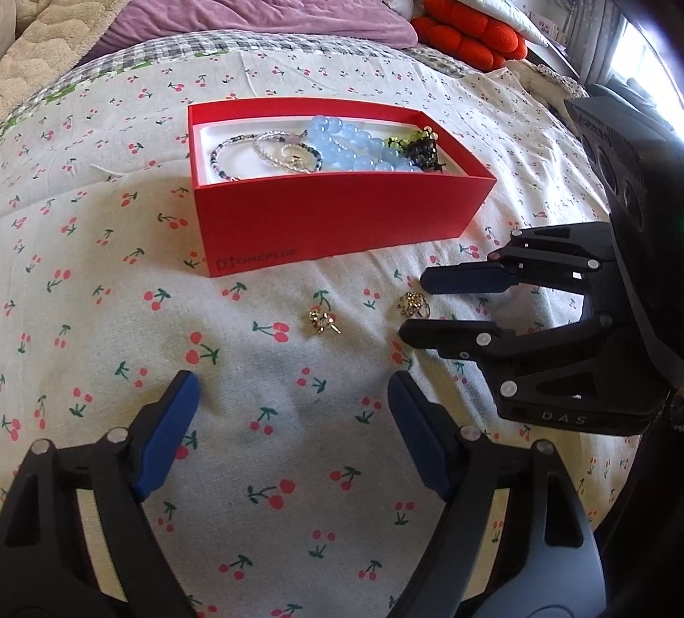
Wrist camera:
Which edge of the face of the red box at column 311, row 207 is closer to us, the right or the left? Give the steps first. Normal (right, down, forward): [0.37, 0.84, -0.40]
Result: Left
